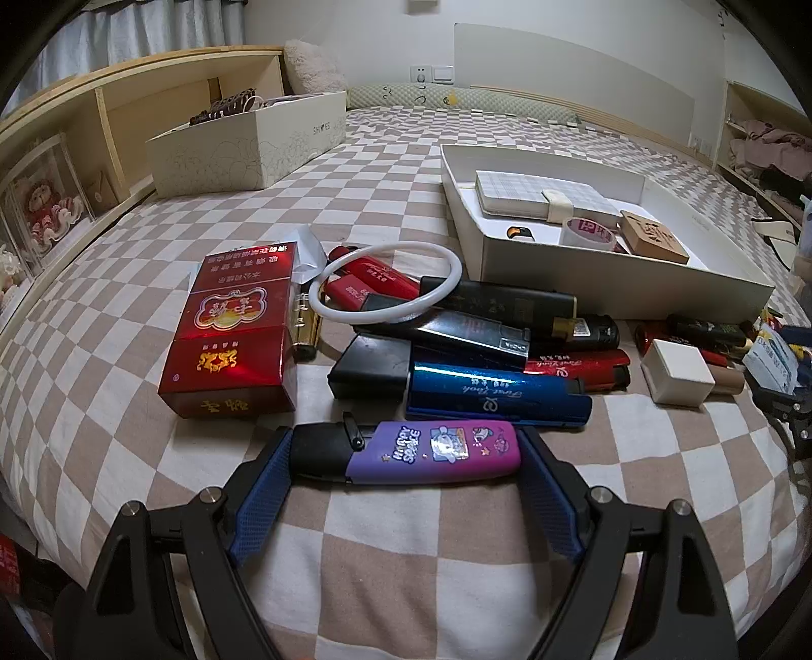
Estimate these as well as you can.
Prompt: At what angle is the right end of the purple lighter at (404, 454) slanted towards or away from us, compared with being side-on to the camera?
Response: away by 3°

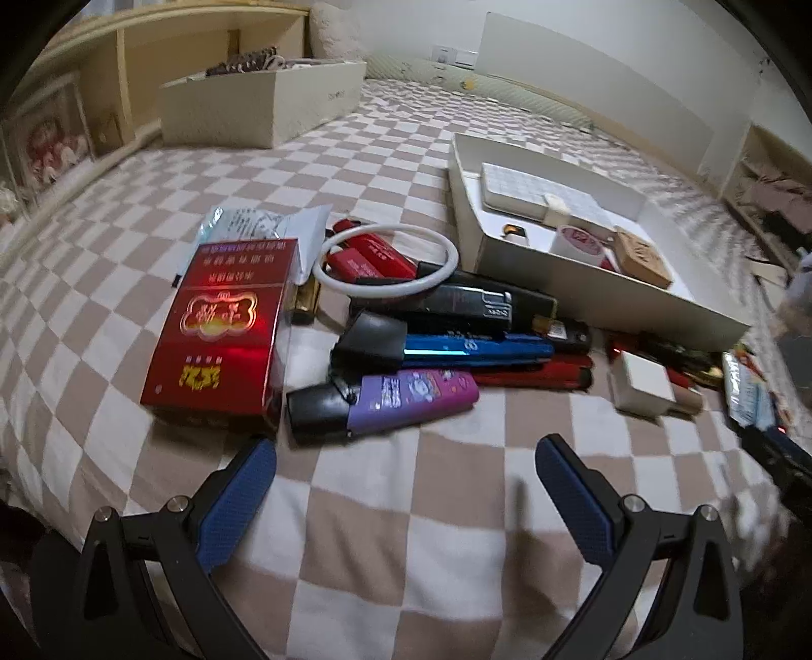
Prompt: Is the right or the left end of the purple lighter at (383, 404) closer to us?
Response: left

